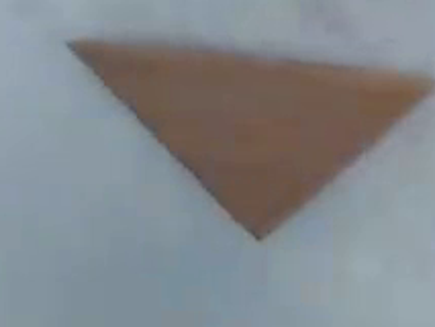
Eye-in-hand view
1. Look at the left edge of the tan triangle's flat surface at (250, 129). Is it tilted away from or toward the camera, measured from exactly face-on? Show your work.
Normal (right, down, forward): x=-0.40, y=0.24, z=-0.89
Result: Away.
